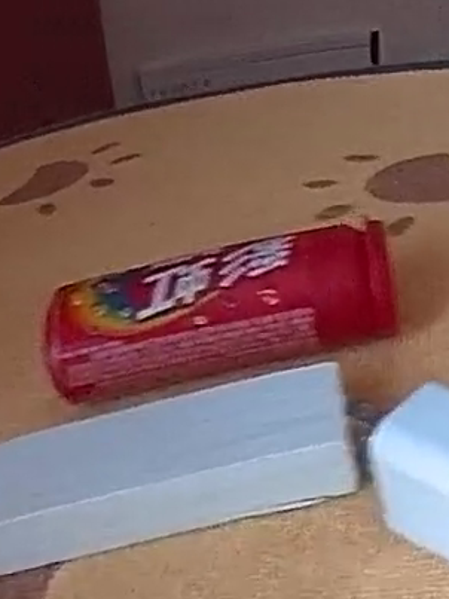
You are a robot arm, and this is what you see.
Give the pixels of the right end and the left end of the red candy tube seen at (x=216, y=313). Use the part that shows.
(x=391, y=277) and (x=44, y=358)
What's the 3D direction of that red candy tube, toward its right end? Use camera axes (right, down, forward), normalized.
x=0.98, y=-0.19, z=-0.11
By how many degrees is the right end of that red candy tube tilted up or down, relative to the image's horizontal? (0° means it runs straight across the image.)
13 degrees up
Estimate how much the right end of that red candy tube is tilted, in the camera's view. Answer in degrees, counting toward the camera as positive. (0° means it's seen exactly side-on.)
7
